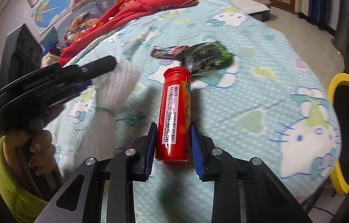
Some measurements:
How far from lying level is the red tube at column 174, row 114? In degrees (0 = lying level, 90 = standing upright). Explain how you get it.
Ends: upper column 178, row 66; lower column 171, row 162
Axis, lower to upper (right, down, forward): x=0.07, y=-0.91, z=0.41
Up: x=-0.32, y=-0.47, z=-0.82
Result: 4°
